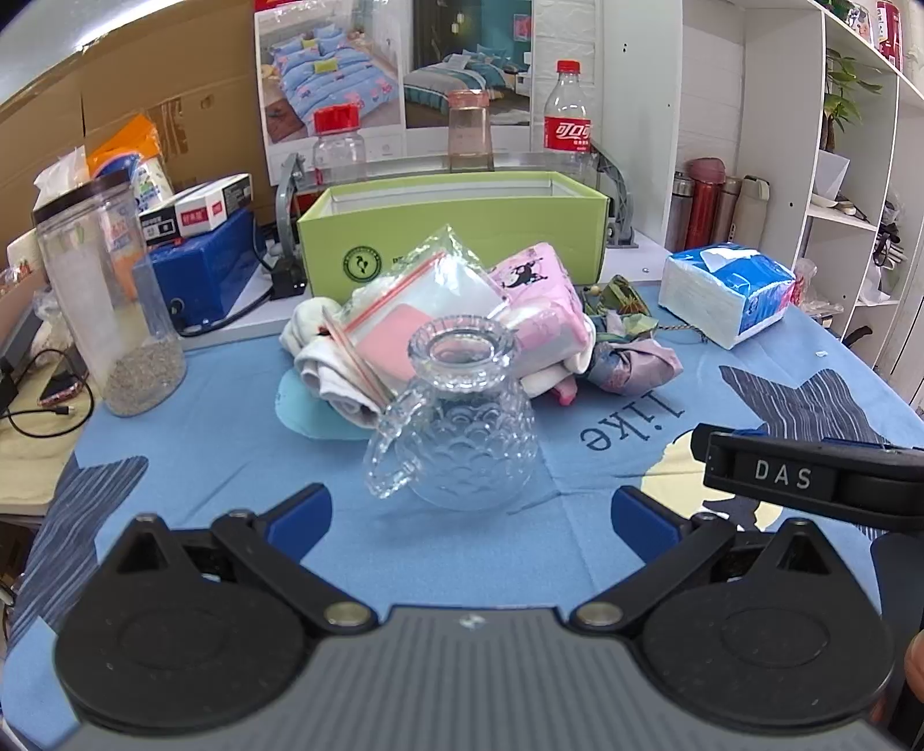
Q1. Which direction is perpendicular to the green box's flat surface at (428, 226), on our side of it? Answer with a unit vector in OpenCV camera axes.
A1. x=0.12, y=0.57, z=-0.81

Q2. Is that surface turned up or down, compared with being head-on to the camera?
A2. Down.

